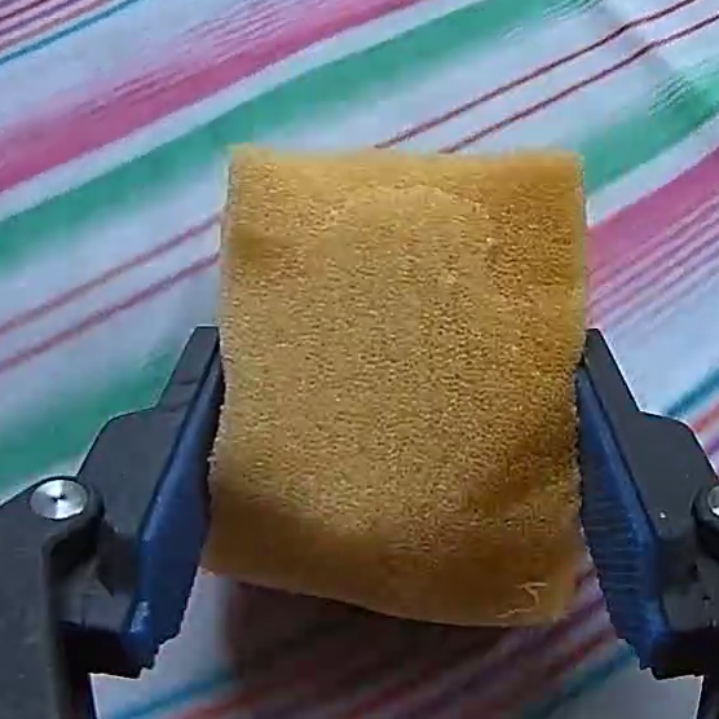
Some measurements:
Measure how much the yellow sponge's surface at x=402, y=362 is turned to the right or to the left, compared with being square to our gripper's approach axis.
0 deg
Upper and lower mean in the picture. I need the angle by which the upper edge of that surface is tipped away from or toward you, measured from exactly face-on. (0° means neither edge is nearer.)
7 deg away
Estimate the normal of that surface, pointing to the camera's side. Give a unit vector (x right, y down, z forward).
x=-0.03, y=-0.13, z=-0.99
